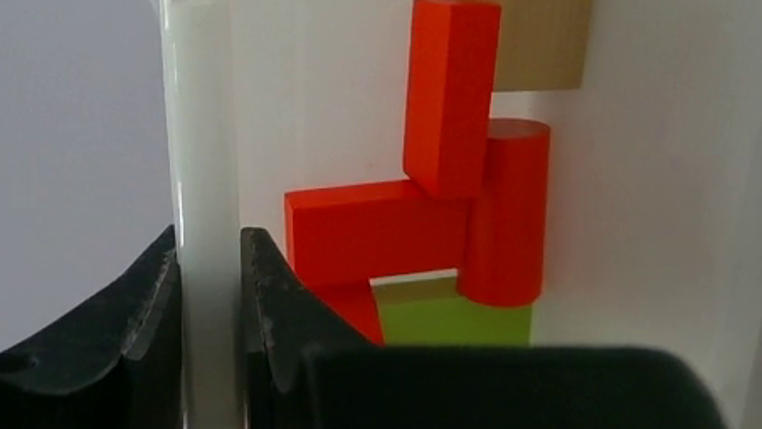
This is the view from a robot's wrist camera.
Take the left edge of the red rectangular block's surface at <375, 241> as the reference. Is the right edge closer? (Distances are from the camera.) no
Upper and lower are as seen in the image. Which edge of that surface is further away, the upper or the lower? lower
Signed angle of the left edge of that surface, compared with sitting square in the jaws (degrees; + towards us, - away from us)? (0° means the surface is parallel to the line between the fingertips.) 5
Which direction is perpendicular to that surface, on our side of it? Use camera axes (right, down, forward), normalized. x=0.27, y=0.32, z=-0.91
